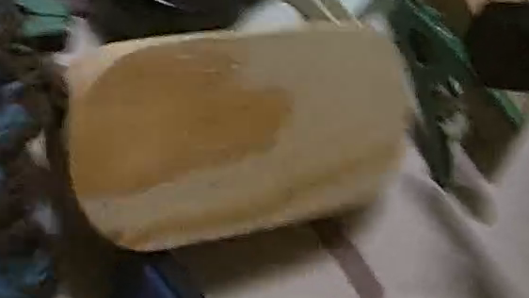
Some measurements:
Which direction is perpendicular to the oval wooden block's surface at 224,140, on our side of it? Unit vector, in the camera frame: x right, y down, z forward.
(0.51, 0.15, -0.85)
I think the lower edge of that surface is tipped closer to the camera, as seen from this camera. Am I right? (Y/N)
N
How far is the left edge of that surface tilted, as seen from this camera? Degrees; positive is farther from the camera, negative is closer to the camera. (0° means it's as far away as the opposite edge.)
-27
